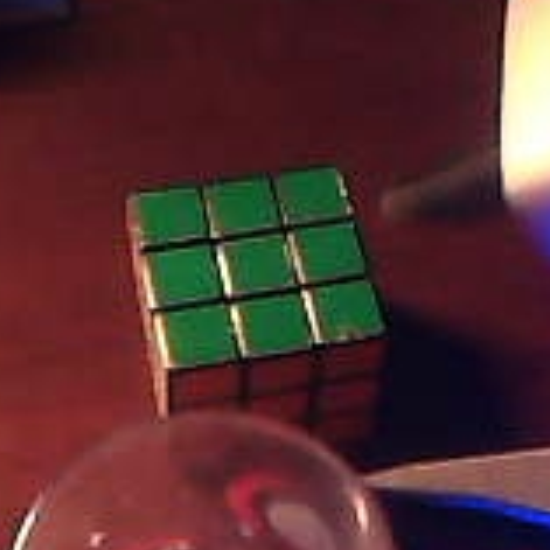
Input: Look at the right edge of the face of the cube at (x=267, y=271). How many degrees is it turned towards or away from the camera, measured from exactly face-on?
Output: 0°
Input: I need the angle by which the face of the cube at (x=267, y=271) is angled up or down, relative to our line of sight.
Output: 33° up
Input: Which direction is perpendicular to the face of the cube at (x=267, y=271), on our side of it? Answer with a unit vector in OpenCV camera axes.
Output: (0.01, -0.54, -0.84)
